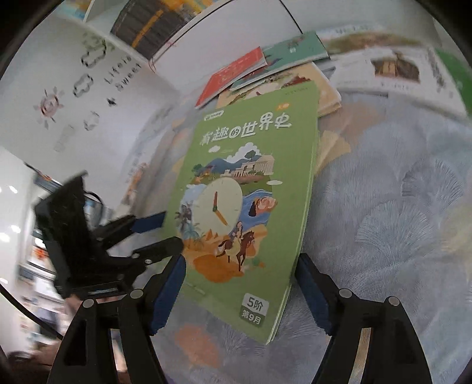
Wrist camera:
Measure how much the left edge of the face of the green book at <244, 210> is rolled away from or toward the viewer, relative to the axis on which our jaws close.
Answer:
38 degrees away from the viewer
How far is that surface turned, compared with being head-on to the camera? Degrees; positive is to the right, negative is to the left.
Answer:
-37
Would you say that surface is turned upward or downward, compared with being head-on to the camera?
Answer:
Upward
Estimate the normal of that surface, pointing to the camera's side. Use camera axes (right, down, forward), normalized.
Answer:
(-0.61, -0.35, -0.71)
